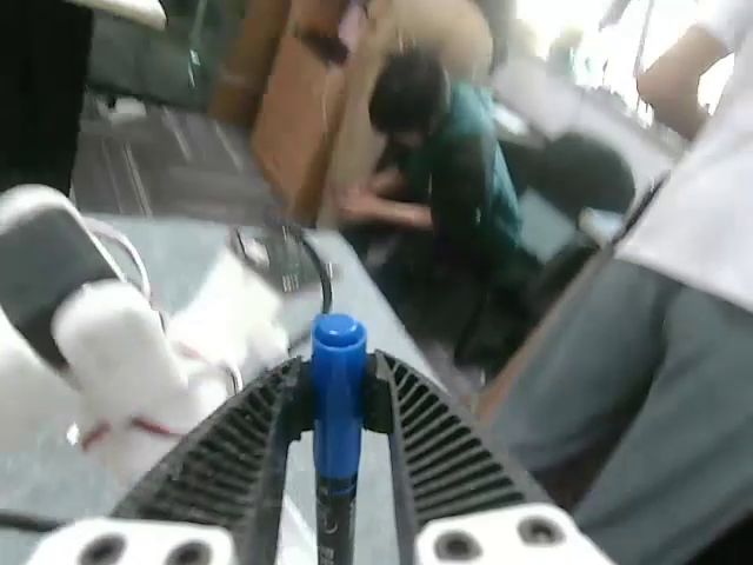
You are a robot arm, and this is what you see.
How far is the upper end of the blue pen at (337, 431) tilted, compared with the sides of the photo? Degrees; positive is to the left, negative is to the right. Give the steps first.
Ends: upper (339, 315); lower (335, 564)
Result: -1
